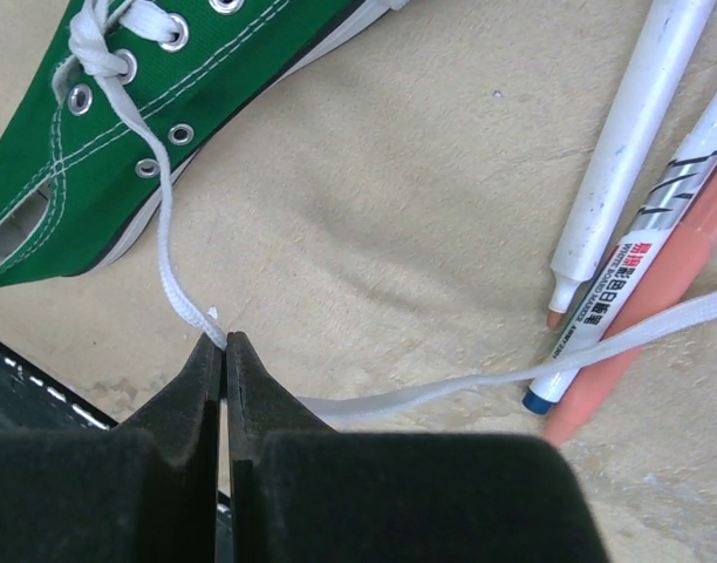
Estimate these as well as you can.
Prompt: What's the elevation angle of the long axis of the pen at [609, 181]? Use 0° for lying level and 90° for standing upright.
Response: 1°.

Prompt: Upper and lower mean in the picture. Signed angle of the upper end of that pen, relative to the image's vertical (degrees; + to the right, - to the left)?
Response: 23

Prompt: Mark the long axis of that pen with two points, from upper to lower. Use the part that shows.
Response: [687, 0] and [548, 326]

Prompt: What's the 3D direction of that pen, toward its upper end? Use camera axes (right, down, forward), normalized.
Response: [0.20, -0.91, -0.37]

